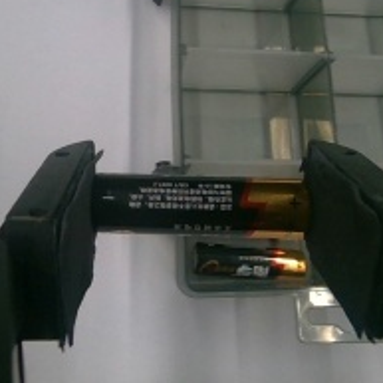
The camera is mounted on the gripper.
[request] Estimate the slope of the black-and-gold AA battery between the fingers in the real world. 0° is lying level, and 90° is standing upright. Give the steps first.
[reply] Ends: right (308, 210); left (92, 202)
Axis, left to right (right, down, forward): x=1.00, y=0.04, z=0.07
Up: x=0.14, y=-0.15, z=-0.98
Result: 4°
